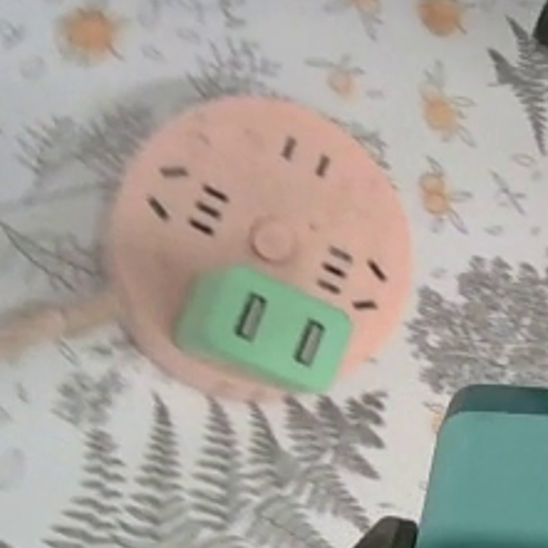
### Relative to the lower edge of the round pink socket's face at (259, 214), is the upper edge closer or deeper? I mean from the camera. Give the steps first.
Normal (right, down, forward): (0.28, -0.24, -0.93)
Result: Deeper

